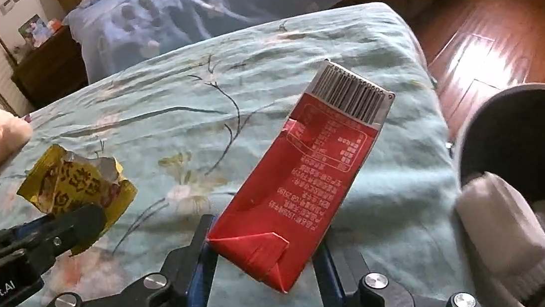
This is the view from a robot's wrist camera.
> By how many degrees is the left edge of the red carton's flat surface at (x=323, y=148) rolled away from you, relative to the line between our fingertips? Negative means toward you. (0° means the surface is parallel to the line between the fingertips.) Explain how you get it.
Normal (right, down, forward): x=-0.22, y=-0.34, z=-0.91
Line between the fingertips: x=1.00, y=0.00, z=0.04
Result: 15
